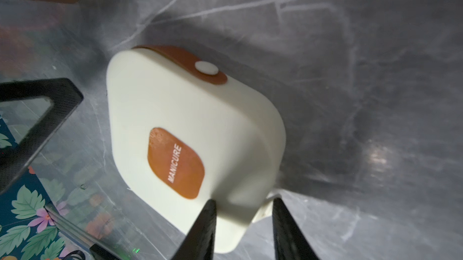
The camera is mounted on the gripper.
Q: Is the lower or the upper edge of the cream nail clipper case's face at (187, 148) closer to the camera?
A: The upper edge.
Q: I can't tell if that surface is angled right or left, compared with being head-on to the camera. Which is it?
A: Left.
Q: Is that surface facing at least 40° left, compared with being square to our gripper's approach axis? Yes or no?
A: No.
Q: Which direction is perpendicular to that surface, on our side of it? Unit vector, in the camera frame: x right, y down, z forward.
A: [-0.39, 0.43, -0.81]
